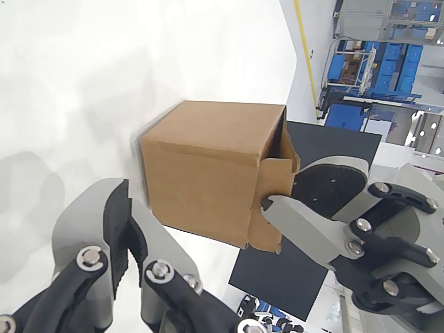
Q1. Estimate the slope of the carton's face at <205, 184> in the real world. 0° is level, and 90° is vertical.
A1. 81°

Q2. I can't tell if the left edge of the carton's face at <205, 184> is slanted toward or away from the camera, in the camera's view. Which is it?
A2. Away from the camera

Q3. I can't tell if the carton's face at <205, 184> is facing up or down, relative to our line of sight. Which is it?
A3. Down

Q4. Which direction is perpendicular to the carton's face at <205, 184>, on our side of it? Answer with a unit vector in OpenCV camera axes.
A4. (-0.26, 0.48, -0.84)

